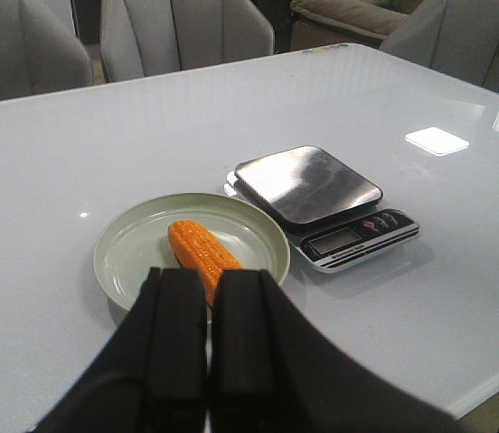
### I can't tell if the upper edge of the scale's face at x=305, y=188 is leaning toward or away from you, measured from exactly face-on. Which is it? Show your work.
Normal (right, down, forward): x=0.05, y=-0.79, z=-0.61
Result: Away from me

